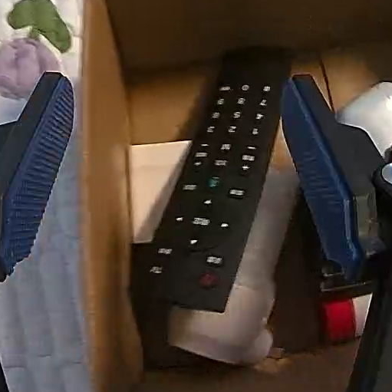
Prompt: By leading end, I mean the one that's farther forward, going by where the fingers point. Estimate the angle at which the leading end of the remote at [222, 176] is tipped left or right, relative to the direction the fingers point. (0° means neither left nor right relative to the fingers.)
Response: Right by 21°.

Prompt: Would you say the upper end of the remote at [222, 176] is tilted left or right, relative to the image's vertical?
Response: Right.

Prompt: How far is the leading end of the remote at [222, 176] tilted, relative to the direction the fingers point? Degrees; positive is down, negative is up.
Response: -20

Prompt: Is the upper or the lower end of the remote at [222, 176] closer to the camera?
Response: The lower end.

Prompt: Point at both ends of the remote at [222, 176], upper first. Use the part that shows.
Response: [263, 45] and [175, 304]

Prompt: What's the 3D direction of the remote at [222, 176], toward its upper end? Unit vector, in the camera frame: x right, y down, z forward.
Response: x=0.30, y=-0.85, z=0.44

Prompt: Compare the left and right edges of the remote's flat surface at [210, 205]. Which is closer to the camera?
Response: The right edge.

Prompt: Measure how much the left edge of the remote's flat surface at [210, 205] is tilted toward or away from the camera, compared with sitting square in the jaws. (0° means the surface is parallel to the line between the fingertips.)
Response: Away from the camera by 14°.

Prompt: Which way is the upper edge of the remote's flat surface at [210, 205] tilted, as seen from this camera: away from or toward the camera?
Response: Away from the camera.

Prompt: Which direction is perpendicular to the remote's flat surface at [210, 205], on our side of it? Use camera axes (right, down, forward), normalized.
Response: x=-0.21, y=-0.52, z=-0.83

